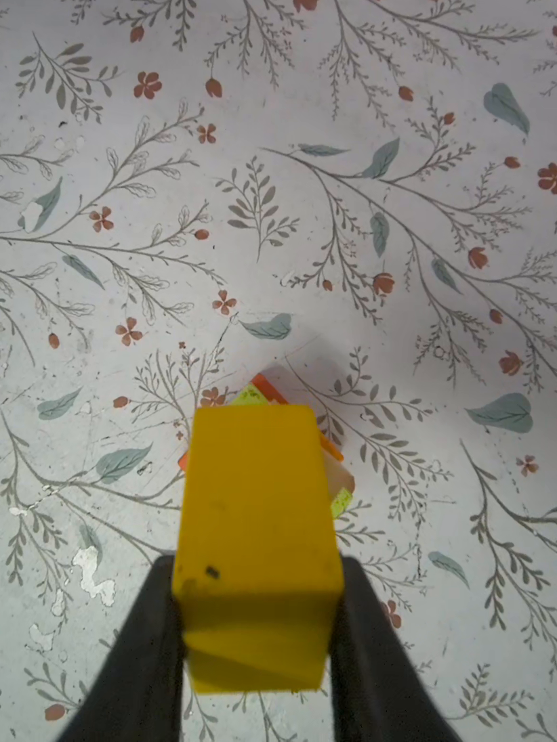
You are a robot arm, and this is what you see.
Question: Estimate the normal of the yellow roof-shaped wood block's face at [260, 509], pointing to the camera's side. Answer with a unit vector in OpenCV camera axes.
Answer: [0.00, -0.76, -0.65]

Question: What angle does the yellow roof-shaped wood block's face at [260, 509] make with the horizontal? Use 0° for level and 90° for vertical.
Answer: 48°

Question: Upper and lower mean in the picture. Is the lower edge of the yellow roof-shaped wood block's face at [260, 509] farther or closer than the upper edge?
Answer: closer

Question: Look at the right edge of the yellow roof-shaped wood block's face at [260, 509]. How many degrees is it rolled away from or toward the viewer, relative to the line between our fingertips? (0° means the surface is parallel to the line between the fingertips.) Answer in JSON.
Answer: {"direction": "toward", "degrees": 2}

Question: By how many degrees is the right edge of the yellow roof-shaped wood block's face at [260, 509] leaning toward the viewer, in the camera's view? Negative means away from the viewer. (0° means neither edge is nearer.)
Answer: 1

